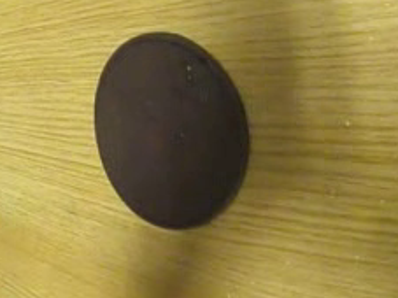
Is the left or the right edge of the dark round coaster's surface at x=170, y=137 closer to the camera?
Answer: right
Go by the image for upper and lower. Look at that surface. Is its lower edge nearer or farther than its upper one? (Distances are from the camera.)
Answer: farther
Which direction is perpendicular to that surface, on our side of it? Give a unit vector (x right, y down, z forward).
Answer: (-0.60, 0.25, -0.76)
